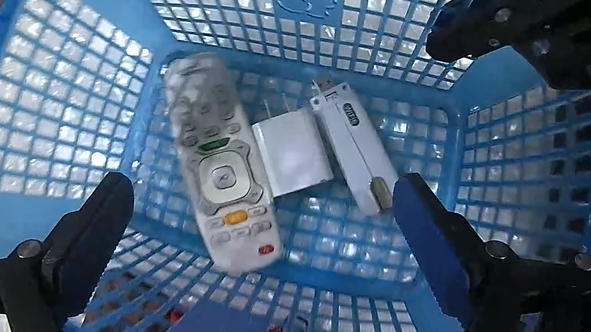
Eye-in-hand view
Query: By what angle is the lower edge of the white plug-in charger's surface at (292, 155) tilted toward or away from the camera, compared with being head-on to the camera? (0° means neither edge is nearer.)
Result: 7 degrees toward
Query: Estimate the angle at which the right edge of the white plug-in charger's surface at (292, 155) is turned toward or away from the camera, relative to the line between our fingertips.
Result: 5 degrees toward
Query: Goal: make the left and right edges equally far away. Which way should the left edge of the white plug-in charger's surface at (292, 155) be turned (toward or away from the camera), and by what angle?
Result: 0 degrees
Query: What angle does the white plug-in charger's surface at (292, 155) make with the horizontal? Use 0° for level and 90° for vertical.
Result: 4 degrees
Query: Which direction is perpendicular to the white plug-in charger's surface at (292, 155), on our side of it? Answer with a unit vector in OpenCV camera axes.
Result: x=0.01, y=-0.09, z=-1.00
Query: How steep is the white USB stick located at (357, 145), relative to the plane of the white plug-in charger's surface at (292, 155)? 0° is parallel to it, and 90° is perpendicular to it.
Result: 1 degree
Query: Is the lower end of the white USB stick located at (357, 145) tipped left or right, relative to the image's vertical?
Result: right
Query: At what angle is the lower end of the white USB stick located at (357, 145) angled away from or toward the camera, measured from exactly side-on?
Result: 5 degrees toward
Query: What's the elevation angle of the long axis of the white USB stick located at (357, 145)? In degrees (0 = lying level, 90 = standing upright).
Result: 1 degree
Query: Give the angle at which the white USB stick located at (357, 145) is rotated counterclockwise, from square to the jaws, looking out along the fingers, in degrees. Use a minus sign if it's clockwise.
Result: 27
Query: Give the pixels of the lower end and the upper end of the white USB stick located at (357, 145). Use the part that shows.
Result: (386, 210) and (325, 81)
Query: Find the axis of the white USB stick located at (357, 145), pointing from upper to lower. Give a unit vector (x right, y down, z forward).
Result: x=0.40, y=0.91, z=-0.11
